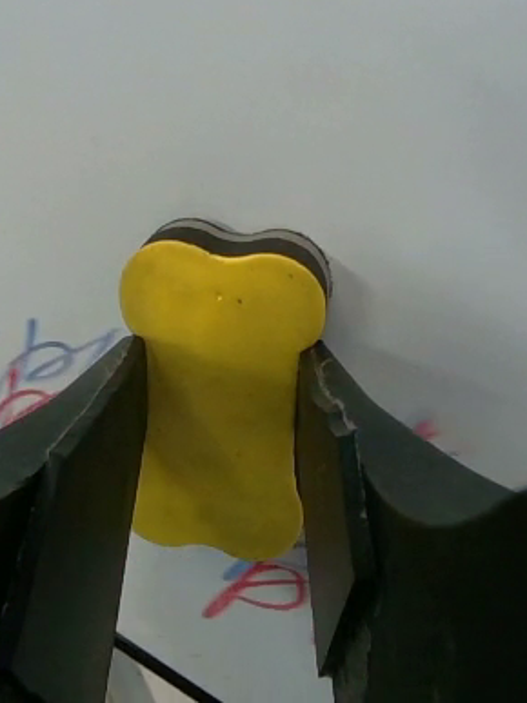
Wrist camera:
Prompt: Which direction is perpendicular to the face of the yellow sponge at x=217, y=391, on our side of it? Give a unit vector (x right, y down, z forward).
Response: (-0.14, 0.39, -0.91)

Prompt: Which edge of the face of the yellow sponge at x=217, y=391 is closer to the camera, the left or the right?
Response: right

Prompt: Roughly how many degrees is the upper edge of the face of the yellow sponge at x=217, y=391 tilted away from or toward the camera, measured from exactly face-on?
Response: toward by 27°

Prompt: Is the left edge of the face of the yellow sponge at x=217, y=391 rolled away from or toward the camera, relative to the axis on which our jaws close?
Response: away

